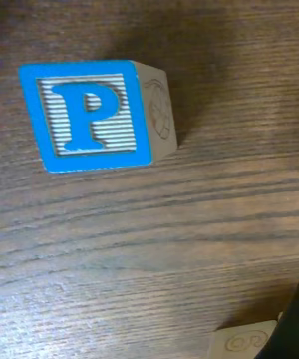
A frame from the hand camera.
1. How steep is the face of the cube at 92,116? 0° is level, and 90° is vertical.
1°
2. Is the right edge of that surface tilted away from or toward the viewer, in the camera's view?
toward
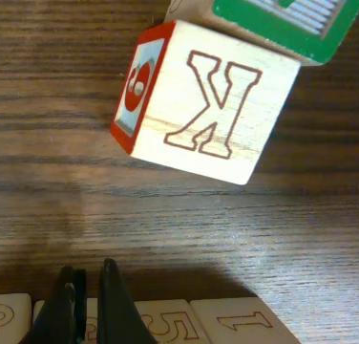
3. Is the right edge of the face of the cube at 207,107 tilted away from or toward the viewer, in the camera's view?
away
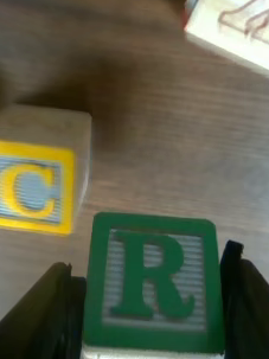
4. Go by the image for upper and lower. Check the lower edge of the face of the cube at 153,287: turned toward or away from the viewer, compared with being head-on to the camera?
toward
